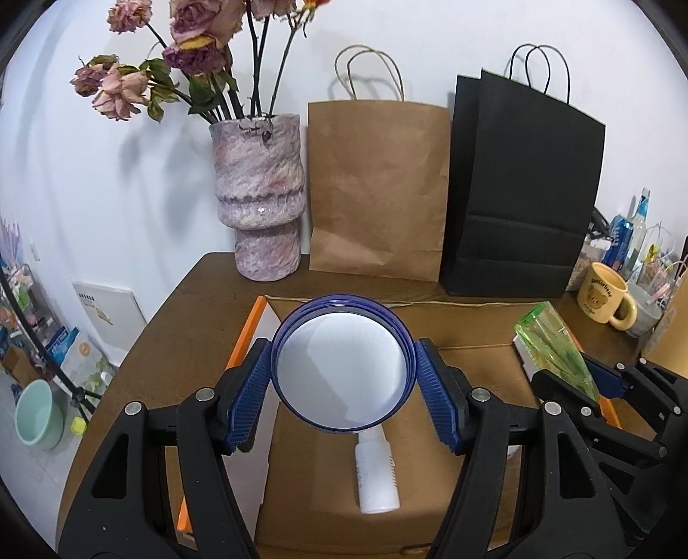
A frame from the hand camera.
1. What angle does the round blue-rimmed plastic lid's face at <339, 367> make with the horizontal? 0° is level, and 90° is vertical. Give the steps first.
Normal (right, down, forward): x=-0.02, y=-0.48, z=-0.87
Up: x=0.02, y=-0.83, z=-0.56
Result: 27°.
